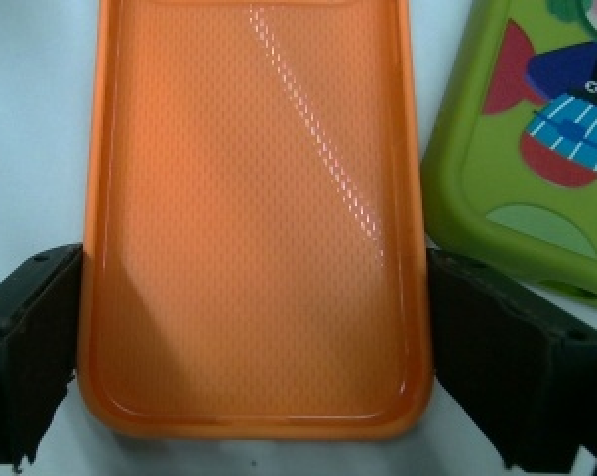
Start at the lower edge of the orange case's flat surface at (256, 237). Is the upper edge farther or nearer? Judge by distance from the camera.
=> farther
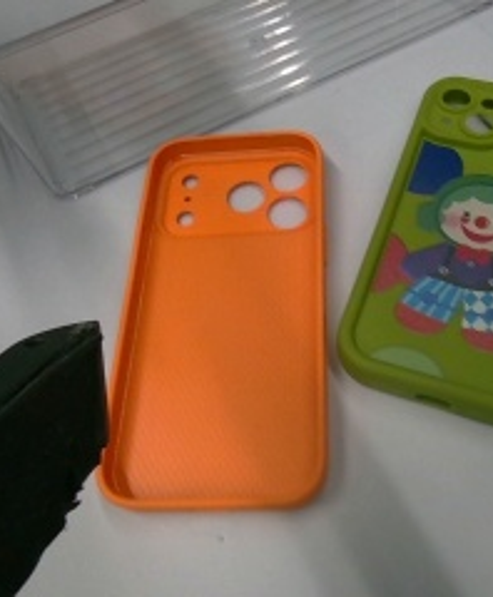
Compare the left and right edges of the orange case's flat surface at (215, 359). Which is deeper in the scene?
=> the left edge
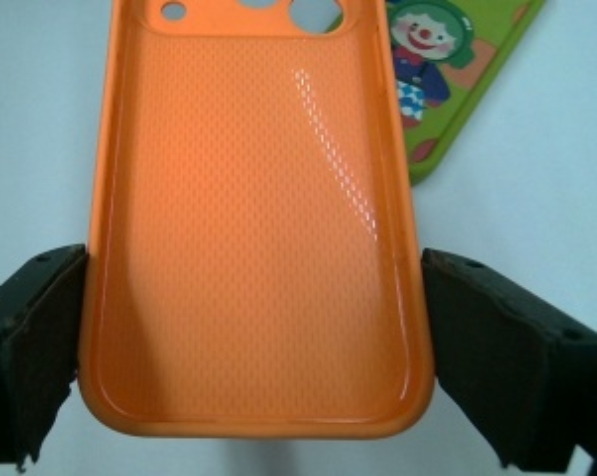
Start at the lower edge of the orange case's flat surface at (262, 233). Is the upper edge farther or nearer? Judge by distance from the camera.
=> farther
